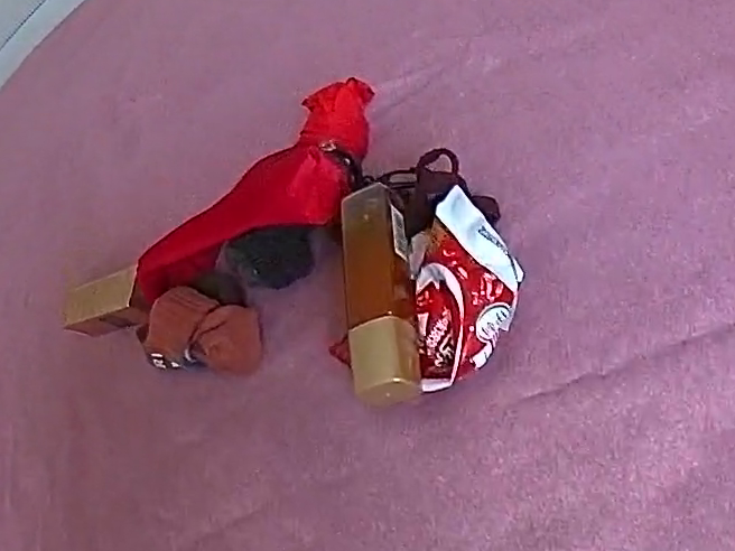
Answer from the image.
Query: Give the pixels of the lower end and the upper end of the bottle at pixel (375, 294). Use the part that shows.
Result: (388, 404) and (365, 183)
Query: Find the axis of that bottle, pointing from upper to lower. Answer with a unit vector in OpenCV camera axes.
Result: [0.09, 0.85, -0.51]
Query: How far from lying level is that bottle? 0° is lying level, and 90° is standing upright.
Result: 7°
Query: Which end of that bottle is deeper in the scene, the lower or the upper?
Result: the upper end
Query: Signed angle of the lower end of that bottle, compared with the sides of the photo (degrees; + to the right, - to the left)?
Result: 6
